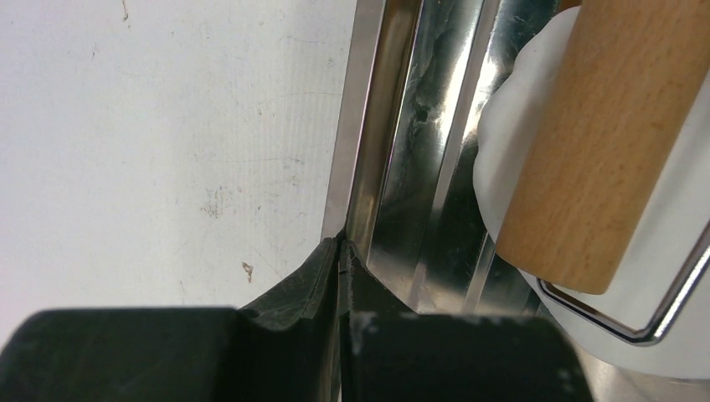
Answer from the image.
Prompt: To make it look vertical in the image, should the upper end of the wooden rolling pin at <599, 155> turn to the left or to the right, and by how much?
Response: turn it 22 deg to the left

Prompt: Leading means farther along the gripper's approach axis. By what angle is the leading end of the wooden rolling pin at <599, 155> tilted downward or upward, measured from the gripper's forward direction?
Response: 57 deg upward

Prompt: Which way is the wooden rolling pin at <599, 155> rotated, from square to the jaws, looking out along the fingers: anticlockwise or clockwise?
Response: clockwise

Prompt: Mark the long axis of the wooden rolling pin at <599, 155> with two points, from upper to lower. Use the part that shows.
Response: <662, 0> and <548, 281>

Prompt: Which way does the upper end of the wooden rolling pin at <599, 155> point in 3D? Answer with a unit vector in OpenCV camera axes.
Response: x=0.19, y=-0.94, z=-0.30

